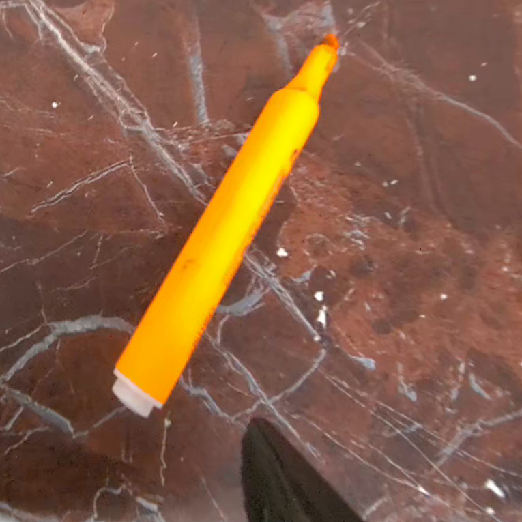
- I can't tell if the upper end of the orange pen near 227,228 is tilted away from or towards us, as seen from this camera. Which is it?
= away
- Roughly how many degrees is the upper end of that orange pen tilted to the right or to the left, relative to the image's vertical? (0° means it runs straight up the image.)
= 29° right
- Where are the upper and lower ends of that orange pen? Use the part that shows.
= 334,36 and 127,407
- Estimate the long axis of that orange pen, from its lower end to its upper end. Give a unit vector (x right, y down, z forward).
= (0.47, -0.84, 0.27)
